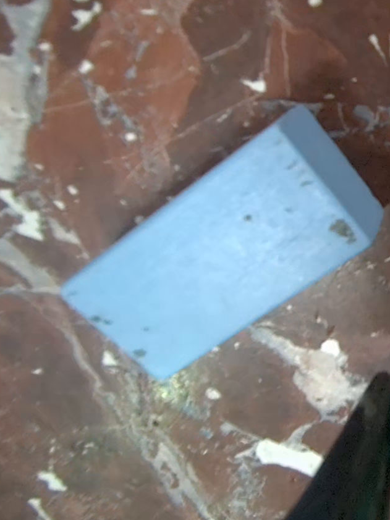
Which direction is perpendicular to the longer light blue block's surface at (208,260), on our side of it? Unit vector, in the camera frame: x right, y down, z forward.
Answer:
[-0.47, 0.52, -0.72]
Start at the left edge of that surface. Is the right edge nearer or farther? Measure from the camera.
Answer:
nearer
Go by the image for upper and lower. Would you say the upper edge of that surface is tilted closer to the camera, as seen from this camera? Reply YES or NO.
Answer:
YES
